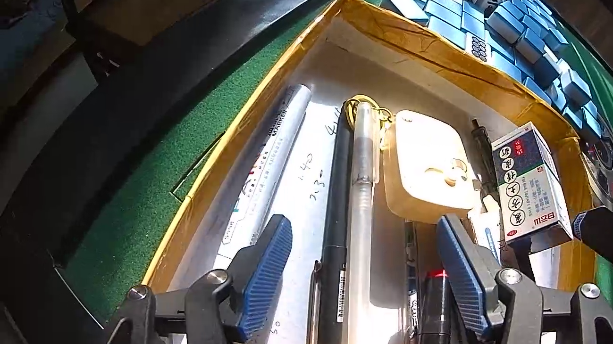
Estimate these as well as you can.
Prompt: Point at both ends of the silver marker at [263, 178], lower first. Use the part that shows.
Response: [226, 271] and [307, 86]

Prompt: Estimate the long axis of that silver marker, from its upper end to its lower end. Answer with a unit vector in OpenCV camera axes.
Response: (-0.31, 0.83, -0.45)

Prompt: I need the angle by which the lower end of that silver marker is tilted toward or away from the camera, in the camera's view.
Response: 26° toward

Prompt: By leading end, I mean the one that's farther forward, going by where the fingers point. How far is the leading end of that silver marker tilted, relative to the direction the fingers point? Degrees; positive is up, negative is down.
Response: 38

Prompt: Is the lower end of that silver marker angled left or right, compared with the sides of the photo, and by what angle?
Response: 24° left

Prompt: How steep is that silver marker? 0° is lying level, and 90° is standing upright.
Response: 3°

